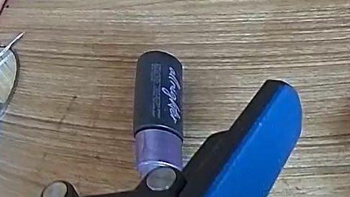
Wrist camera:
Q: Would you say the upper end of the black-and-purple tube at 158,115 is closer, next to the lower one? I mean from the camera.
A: No.
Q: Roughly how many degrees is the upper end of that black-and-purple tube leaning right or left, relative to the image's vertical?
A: 1 degree right.
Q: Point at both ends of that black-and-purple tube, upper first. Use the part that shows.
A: 162,51 and 159,180
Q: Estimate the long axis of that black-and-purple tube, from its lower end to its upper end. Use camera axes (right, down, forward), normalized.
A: [0.06, -0.86, 0.51]
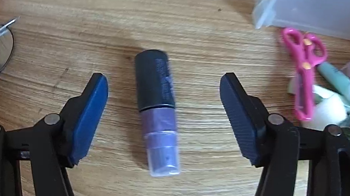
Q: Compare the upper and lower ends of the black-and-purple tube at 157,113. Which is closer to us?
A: The lower end.
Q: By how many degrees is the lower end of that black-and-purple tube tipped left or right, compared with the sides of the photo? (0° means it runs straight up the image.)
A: 8 degrees right.
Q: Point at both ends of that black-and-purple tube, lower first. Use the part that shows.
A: 166,175 and 150,49
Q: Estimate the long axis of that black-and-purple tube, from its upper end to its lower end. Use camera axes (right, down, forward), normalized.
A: [0.15, 0.95, -0.26]
